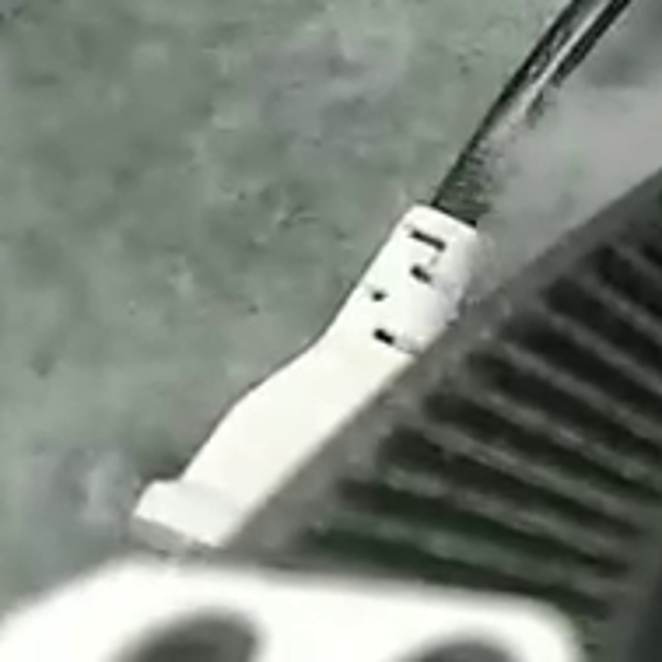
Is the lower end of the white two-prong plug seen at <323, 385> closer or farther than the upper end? Closer
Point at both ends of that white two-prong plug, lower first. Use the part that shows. <158, 555> and <473, 231>
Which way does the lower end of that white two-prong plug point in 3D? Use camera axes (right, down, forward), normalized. (-0.67, 0.70, -0.23)
